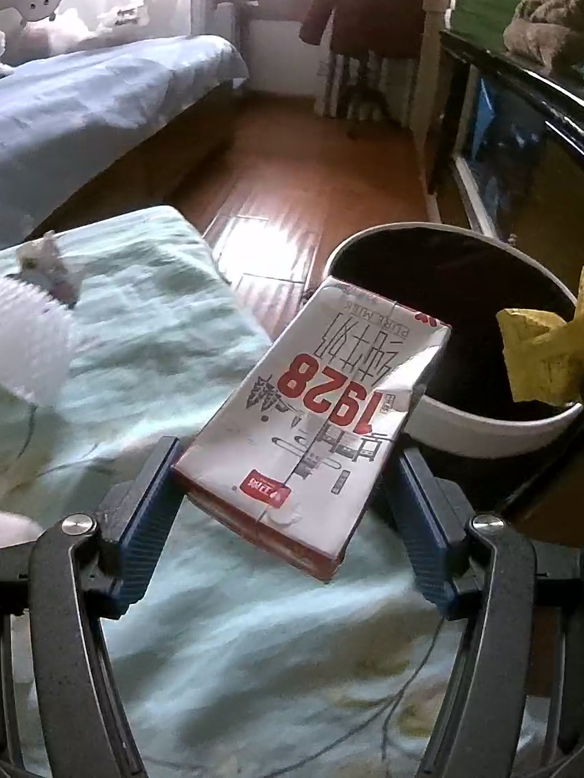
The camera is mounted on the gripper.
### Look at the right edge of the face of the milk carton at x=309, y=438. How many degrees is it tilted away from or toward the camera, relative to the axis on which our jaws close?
Toward by 2 deg

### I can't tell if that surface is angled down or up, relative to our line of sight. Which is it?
Up

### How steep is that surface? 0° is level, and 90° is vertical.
6 deg

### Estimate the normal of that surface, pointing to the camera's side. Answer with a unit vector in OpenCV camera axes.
(0.00, -0.54, -0.84)

